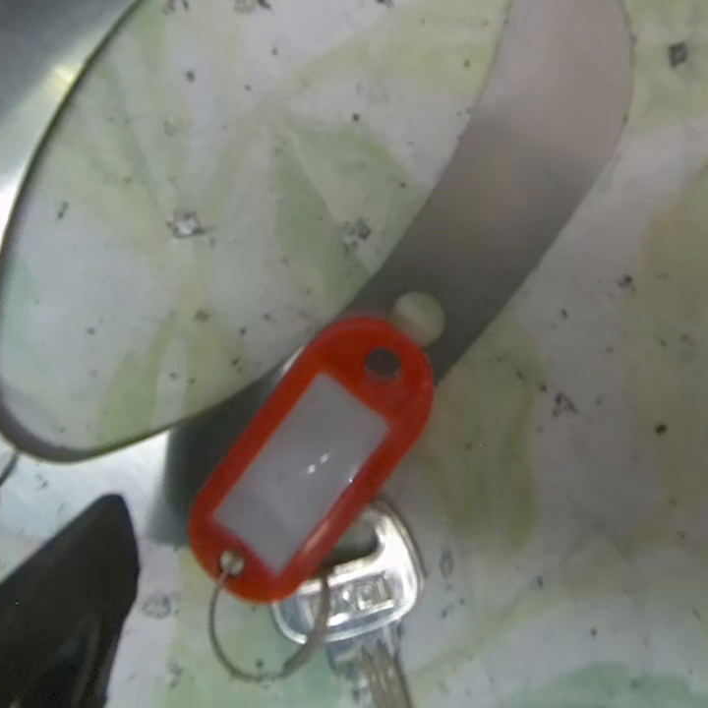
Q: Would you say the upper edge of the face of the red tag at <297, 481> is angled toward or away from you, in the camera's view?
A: toward me
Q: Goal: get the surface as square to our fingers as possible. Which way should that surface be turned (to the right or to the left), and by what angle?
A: turn it 1° to the right
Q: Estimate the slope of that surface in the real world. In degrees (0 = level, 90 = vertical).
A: 2°
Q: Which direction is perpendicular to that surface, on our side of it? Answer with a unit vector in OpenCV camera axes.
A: [-0.15, 0.36, -0.92]
